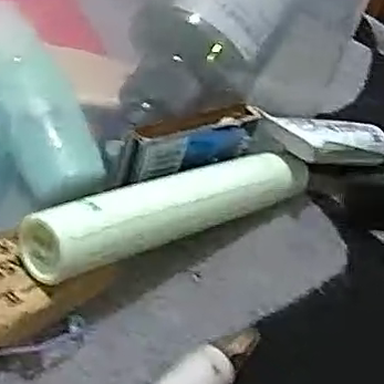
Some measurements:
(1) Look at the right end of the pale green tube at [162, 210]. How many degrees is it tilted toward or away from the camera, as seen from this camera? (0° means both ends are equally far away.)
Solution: 51° away from the camera
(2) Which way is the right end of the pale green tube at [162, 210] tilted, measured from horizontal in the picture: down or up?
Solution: up
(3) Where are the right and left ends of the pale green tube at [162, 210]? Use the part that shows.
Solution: [303, 162] and [22, 259]
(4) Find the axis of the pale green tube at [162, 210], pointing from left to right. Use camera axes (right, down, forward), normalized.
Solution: x=0.60, y=-0.20, z=0.78
